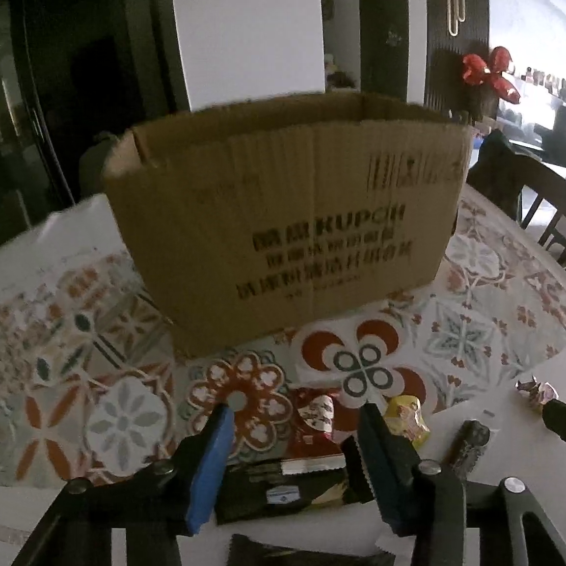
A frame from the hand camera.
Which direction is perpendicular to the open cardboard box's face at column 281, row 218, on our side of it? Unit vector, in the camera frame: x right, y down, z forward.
x=0.32, y=0.63, z=-0.70

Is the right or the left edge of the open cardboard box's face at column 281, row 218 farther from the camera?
Right.

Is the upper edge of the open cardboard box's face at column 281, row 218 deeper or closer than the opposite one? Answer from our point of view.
Closer.

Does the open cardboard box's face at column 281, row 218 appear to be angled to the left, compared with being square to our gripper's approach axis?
No.

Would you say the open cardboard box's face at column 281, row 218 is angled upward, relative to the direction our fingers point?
No.

